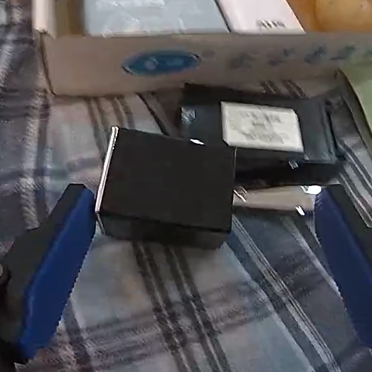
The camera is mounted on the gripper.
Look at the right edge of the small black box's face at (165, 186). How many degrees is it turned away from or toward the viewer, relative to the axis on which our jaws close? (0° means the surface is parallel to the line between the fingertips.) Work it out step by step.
Normal (right, down, forward): [0.21, -0.35, -0.92]
Line between the fingertips: [1.00, 0.01, -0.03]
Result: 14 deg away from the viewer
